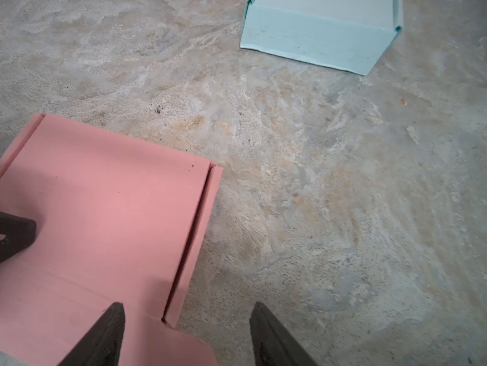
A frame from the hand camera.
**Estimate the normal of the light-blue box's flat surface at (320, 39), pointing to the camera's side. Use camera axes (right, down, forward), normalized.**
(-0.20, 0.75, -0.63)

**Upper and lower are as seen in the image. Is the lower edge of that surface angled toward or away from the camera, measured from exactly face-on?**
Away.

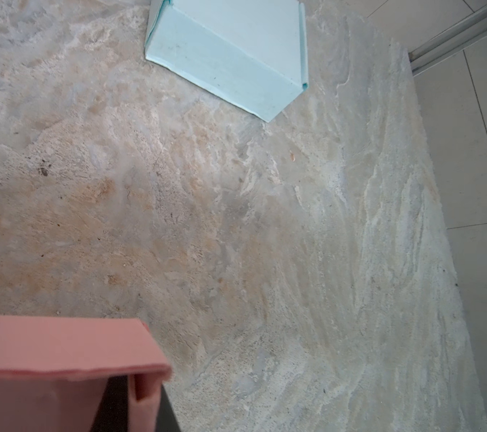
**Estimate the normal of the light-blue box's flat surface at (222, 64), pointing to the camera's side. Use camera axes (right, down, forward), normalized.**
(0.10, 0.89, -0.45)

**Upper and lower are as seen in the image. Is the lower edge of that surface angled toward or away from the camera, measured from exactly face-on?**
Away.

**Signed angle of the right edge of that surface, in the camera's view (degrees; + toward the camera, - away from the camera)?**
-8

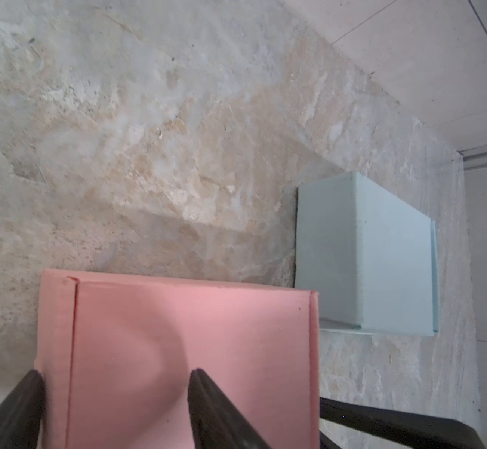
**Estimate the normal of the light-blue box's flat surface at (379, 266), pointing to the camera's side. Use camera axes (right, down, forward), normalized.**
(0.79, -0.09, -0.60)

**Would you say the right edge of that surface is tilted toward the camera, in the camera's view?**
Nope.

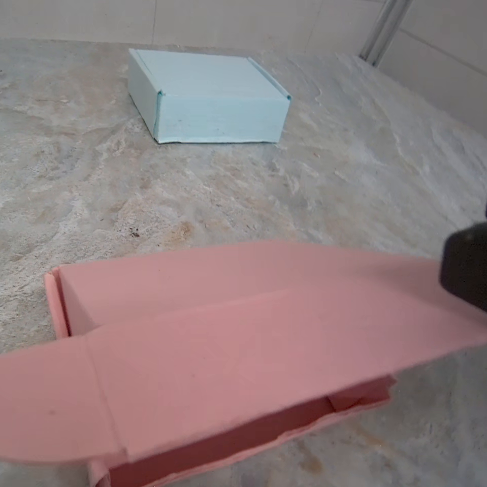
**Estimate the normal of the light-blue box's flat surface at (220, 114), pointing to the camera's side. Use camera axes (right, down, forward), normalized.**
(0.48, 0.53, -0.70)

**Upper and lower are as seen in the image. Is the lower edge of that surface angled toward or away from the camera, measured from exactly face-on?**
Away.

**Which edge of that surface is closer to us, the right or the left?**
Left.

